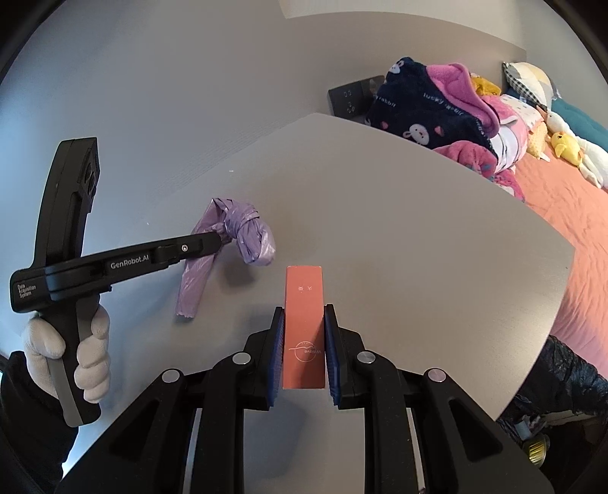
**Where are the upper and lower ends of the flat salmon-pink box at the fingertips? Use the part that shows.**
(304, 265) and (304, 389)

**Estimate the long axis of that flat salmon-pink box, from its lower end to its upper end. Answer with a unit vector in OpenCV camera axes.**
(0.00, -0.82, 0.57)

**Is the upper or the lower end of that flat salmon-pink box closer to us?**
Lower

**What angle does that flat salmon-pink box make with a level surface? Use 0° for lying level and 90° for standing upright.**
4°

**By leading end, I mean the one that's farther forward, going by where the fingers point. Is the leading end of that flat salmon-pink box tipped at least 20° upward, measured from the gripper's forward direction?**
Yes

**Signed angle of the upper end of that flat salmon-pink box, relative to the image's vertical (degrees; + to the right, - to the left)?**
0

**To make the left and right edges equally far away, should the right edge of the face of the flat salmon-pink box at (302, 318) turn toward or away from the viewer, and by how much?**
Turn it away from the viewer by 2°

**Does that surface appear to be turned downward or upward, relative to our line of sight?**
Up

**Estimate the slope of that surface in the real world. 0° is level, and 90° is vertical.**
14°

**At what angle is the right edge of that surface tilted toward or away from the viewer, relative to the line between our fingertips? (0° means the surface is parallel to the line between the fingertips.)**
Toward by 2°

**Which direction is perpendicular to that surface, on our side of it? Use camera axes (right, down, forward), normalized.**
(-0.03, -0.57, -0.82)

